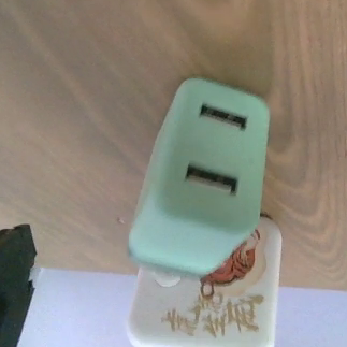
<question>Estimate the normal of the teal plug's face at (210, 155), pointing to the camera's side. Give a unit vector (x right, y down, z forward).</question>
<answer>(0.17, -0.42, -0.89)</answer>
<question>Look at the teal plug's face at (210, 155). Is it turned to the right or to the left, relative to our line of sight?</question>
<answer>Right.</answer>
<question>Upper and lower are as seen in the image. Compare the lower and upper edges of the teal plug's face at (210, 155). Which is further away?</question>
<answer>Upper.</answer>
